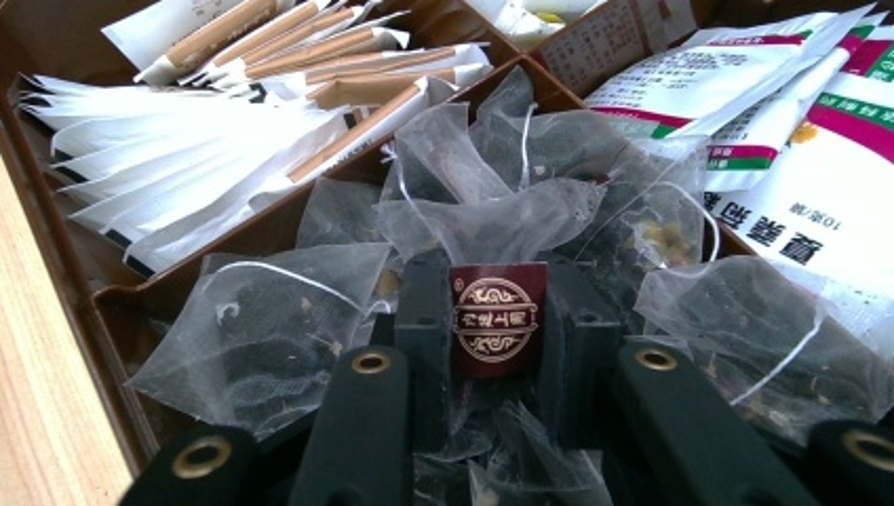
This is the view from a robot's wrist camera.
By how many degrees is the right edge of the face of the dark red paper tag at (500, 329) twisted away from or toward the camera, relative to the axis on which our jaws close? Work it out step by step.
Normal (right, down, forward): (0.00, 0.04, -1.00)
Line between the fingertips: (1.00, 0.01, 0.01)
Result: 1 deg toward
